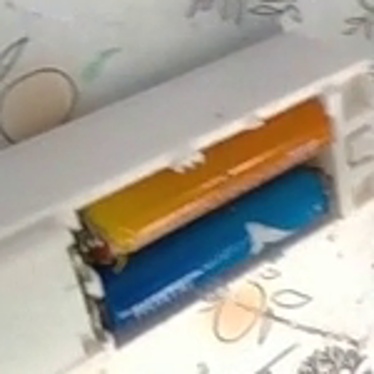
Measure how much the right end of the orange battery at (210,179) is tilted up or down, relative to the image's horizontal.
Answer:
27 degrees up.
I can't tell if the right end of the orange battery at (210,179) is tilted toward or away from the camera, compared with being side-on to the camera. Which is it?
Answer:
Away from the camera.
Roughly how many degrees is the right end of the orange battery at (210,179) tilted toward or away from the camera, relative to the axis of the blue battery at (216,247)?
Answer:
0 degrees.
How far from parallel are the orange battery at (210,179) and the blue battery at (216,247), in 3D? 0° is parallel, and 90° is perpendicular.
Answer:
0 degrees.
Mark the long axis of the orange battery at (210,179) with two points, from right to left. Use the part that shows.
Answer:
(330,119) and (83,244)
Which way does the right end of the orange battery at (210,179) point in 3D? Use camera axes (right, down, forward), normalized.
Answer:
(0.79, -0.43, 0.44)
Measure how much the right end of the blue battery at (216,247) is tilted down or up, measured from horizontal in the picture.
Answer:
29 degrees up.
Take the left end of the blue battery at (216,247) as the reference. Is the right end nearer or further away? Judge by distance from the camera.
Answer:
Further away.
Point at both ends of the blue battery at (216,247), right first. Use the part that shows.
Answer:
(329,186) and (97,314)
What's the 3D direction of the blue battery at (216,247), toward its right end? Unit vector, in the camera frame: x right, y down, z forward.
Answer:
(0.79, -0.42, 0.45)
